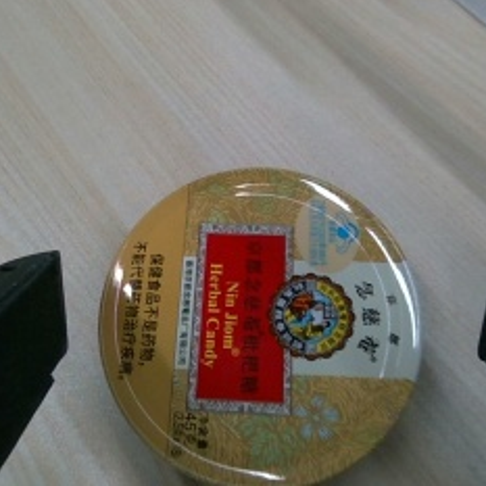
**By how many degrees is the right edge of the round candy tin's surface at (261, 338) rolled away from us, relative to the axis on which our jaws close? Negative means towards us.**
-4

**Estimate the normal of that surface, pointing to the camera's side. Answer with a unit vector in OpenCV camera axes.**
[-0.02, -0.31, -0.95]

